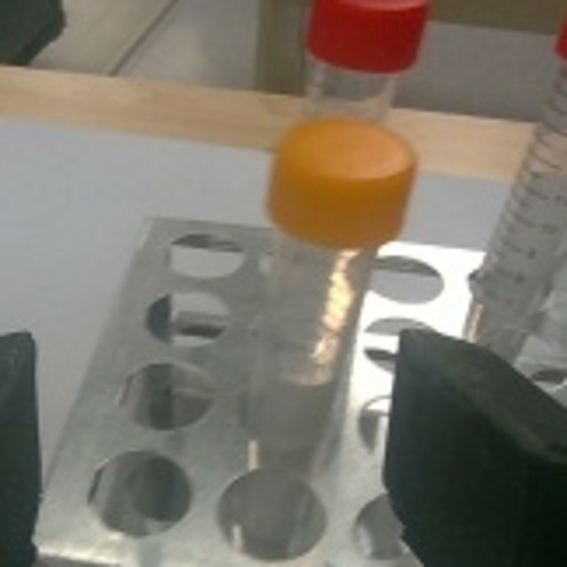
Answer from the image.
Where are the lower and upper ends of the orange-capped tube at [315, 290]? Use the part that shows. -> [275, 448] and [358, 120]
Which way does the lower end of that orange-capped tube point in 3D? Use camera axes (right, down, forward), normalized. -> x=-0.16, y=0.78, z=0.61
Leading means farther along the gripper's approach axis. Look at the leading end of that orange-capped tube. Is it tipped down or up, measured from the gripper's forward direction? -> Down.
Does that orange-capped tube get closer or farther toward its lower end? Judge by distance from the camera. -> Farther.
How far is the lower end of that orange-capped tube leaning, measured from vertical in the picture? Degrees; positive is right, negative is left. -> -14
